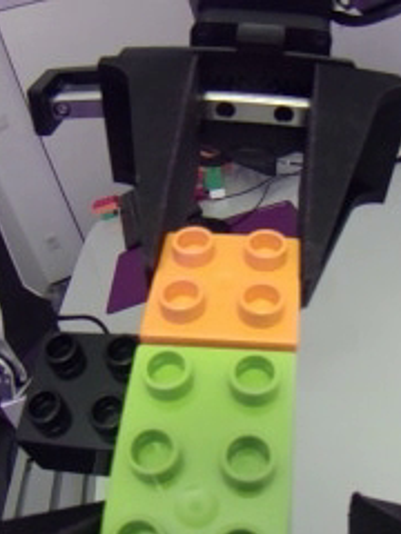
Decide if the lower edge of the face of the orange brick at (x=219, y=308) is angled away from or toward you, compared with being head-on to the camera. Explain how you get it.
Normal (right, down, forward): (-0.07, -0.63, -0.77)
Result: toward

